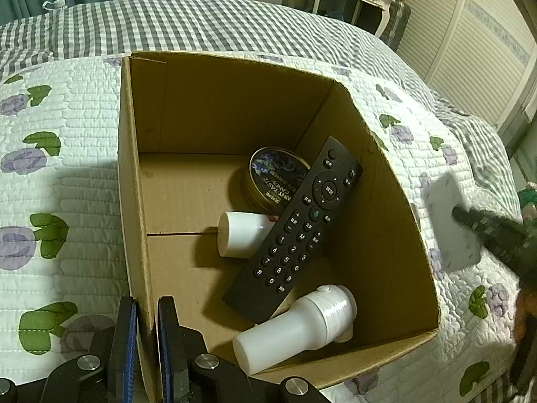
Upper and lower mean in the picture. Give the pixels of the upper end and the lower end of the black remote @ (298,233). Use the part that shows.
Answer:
(347,146) and (241,315)
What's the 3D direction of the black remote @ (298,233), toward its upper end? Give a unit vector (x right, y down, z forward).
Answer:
x=0.54, y=-0.81, z=0.22
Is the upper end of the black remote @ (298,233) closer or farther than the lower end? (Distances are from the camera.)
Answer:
Farther.
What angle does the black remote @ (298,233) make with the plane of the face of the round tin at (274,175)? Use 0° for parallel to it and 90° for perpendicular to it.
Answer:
26°.
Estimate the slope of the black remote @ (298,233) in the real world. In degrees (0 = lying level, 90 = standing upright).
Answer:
28°.
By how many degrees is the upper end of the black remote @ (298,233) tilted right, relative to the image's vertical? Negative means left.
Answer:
32
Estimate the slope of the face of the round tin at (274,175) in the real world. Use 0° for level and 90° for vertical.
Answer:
3°.
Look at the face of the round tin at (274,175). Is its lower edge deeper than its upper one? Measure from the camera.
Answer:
No.
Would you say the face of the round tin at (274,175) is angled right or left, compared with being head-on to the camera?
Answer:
Right.
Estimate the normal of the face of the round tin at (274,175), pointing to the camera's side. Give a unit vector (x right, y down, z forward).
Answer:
x=0.32, y=-0.54, z=-0.78
